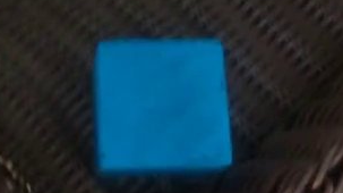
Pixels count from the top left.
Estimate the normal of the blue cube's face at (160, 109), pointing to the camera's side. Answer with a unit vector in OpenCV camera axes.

[0.13, -0.26, -0.96]

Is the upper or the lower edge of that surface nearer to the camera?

Lower

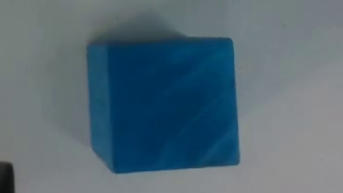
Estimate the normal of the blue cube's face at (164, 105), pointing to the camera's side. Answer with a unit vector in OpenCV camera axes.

[0.26, 0.08, -0.96]

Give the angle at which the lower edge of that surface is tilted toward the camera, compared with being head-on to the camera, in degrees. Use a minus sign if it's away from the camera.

-5

